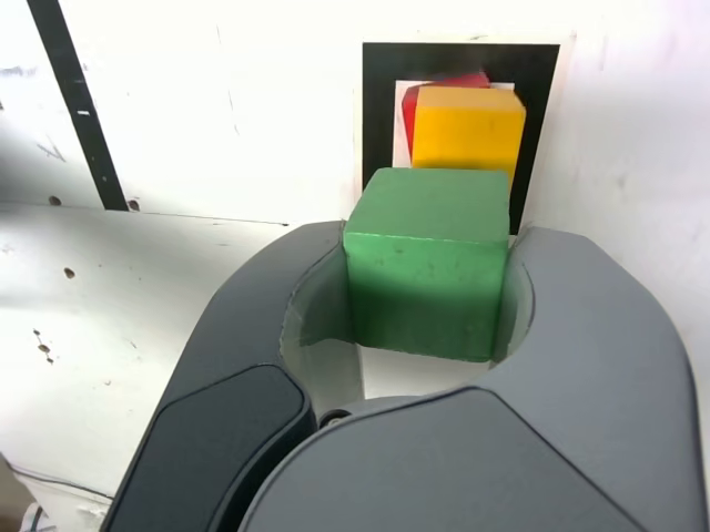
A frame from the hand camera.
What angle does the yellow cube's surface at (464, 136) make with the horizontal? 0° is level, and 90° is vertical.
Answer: 2°
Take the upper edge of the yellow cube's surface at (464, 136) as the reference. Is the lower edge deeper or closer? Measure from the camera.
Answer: Deeper
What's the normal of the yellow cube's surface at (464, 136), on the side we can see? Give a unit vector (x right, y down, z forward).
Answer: (-0.16, 0.52, -0.84)
